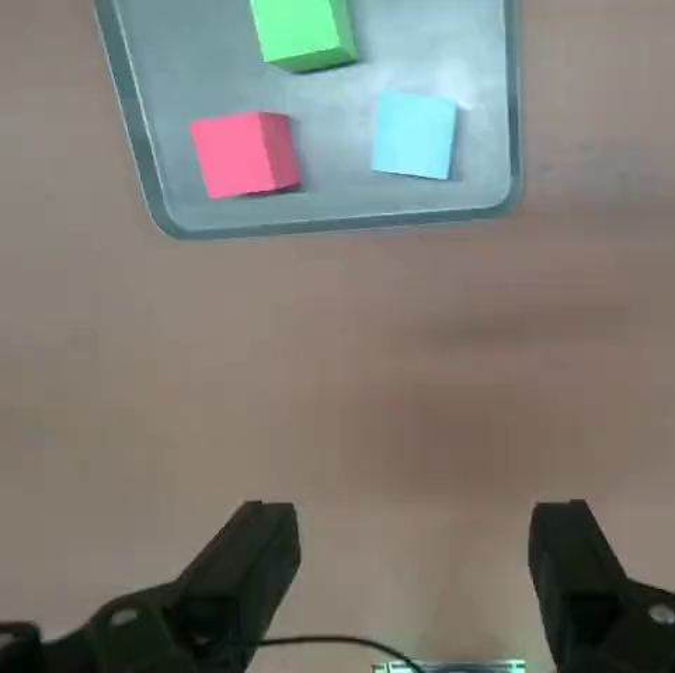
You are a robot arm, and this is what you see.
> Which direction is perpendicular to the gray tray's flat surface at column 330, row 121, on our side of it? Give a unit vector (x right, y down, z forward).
[-0.25, 0.33, -0.91]
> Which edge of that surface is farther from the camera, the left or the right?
Left
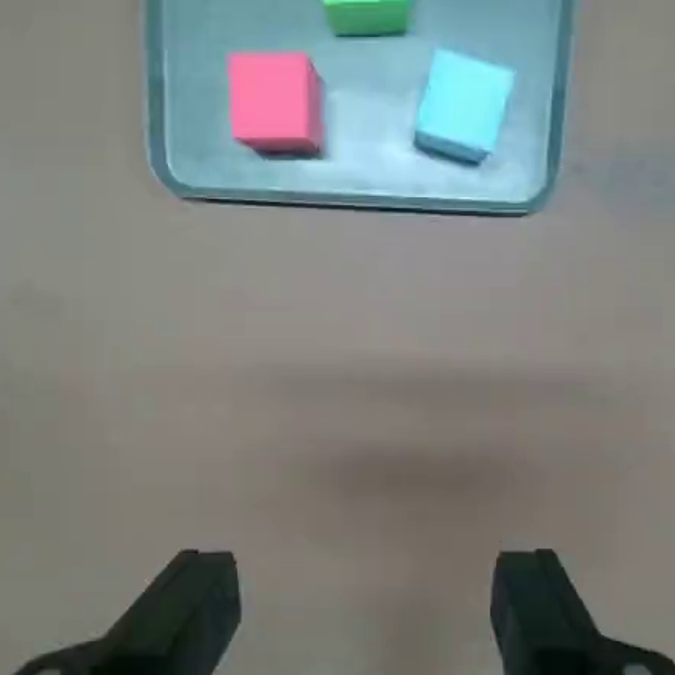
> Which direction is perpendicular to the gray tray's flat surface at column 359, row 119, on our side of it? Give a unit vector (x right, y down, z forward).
[-0.13, 0.13, -0.98]
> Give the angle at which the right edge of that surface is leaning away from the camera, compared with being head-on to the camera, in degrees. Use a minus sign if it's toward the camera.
-5
